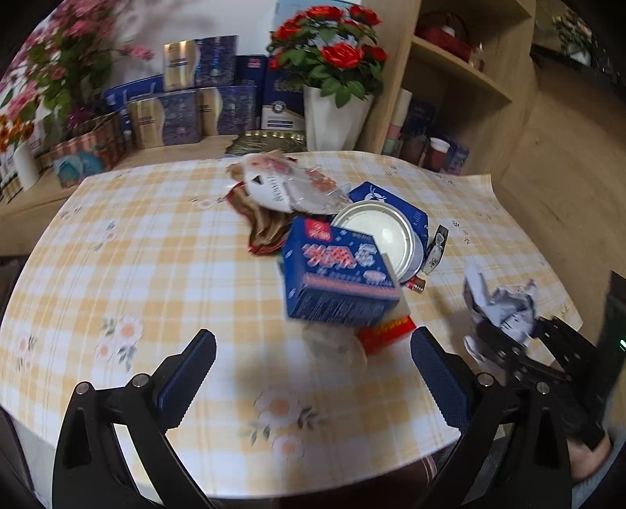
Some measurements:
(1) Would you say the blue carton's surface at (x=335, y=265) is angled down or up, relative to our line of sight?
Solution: Up.
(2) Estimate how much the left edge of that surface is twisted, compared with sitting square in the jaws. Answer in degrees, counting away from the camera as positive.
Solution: -21
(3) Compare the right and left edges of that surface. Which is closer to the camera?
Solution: Left.
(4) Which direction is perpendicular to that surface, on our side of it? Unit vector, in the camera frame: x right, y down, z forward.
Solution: [0.38, -0.69, -0.62]
